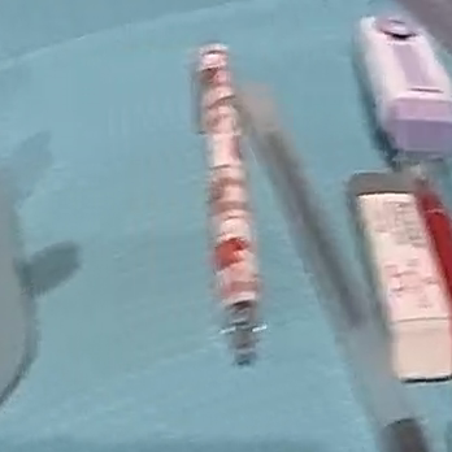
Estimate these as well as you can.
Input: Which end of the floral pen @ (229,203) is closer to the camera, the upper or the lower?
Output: The lower end
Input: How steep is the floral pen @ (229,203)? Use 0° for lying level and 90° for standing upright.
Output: 0°
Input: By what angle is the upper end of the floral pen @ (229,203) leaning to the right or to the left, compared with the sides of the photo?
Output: To the left by 6°
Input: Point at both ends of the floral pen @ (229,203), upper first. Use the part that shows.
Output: (211,44) and (247,363)
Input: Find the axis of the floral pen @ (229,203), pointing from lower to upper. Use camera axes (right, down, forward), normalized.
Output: x=-0.07, y=-0.69, z=0.72
